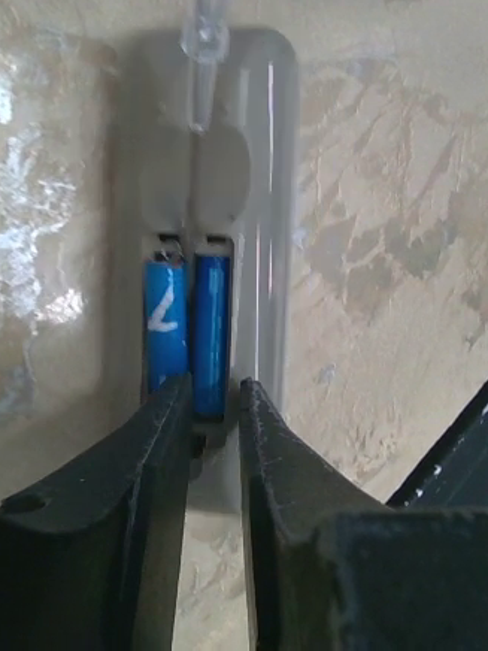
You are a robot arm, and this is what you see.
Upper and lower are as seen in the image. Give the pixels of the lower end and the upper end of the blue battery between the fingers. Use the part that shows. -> 208,417 and 214,245
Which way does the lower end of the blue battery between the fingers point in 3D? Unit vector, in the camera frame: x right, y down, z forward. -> [-0.04, 0.99, 0.15]
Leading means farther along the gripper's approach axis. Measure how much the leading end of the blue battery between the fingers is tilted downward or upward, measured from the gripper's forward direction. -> up by 48 degrees
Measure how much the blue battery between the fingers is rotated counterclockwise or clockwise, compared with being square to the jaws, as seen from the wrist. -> CW by 3 degrees
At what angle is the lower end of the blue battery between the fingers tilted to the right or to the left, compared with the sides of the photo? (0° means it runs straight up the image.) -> left by 2 degrees
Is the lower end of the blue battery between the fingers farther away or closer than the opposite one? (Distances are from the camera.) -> farther away
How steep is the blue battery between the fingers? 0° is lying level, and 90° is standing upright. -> 1 degree
